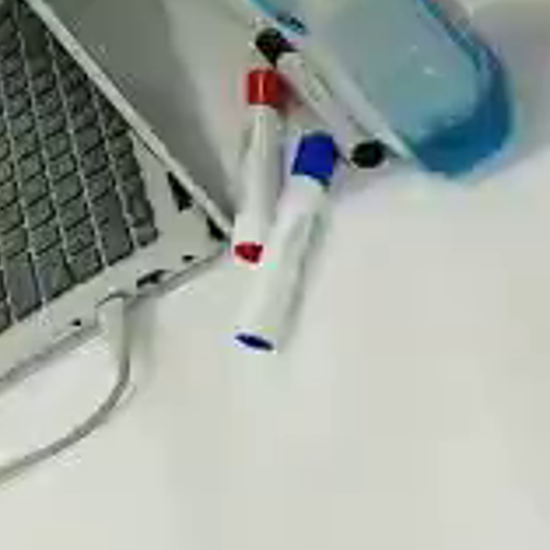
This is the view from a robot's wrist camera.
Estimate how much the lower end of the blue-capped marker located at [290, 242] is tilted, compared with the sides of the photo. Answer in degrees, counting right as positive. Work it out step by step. Ends: lower [255, 350]; upper [325, 133]
Result: -18
